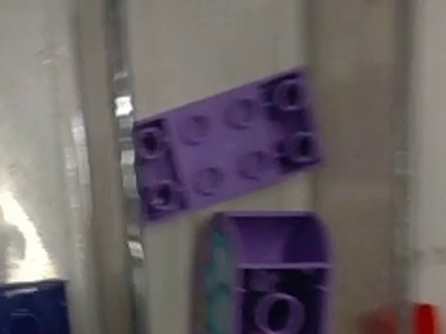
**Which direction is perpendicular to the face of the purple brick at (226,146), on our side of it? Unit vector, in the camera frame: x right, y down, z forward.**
(0.37, -0.08, -0.93)

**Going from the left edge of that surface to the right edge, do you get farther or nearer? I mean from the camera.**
Farther.

